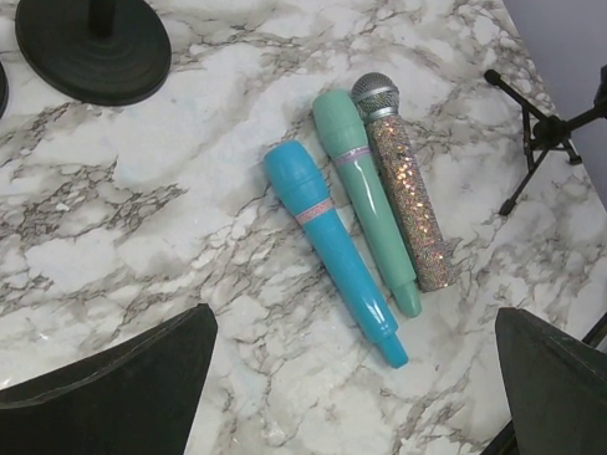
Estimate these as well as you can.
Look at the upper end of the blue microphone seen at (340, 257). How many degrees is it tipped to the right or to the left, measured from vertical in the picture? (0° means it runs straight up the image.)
To the left by 30 degrees.

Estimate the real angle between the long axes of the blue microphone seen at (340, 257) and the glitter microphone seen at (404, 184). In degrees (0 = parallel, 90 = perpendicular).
13 degrees.

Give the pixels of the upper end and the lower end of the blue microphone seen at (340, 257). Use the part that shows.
(277, 147) and (402, 365)

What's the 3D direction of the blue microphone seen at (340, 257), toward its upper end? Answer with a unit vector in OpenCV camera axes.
(-0.50, -0.86, -0.06)

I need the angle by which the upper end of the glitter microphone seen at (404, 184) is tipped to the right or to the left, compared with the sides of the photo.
To the left by 19 degrees.

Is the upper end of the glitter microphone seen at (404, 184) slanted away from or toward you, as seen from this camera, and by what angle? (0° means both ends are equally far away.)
Away from me by 5 degrees.

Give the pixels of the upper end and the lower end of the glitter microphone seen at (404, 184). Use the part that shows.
(366, 74) and (440, 288)

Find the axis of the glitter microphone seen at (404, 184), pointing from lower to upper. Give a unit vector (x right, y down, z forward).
(-0.33, -0.94, 0.07)

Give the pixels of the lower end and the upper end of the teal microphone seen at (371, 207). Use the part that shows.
(414, 317) and (327, 91)

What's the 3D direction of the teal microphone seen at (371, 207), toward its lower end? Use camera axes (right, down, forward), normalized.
(0.37, 0.93, -0.01)

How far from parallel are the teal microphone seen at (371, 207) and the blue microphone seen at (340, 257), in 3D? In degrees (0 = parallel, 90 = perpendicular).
9 degrees.

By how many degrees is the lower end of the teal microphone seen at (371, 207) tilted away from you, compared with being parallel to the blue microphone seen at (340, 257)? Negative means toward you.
-5

